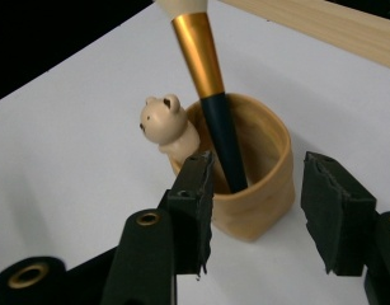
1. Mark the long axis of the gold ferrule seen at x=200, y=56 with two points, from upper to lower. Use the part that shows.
x=187, y=13 and x=212, y=95
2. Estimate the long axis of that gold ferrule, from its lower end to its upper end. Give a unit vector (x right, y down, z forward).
[-0.30, -0.95, -0.12]
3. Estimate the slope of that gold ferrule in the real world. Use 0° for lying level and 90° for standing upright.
44 degrees
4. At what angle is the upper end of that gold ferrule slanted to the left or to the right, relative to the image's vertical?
to the left by 17 degrees
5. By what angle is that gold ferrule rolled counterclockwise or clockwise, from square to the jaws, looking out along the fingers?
counterclockwise by 17 degrees
